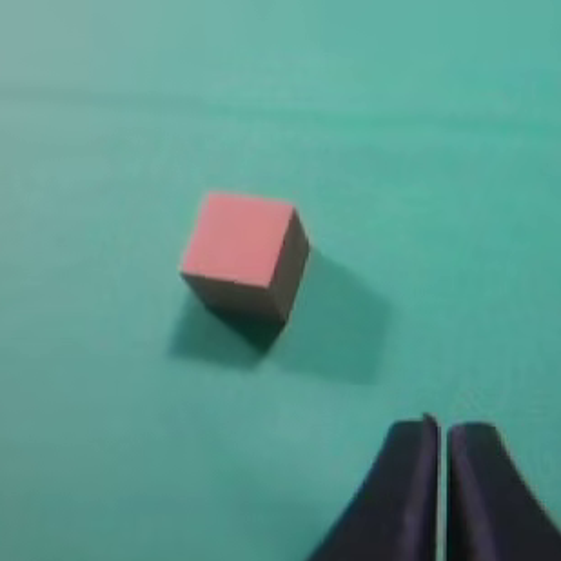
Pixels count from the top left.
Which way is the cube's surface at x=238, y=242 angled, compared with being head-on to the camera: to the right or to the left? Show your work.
Normal (right, down, forward): x=-0.21, y=-0.47, z=-0.86
Result: To the left.
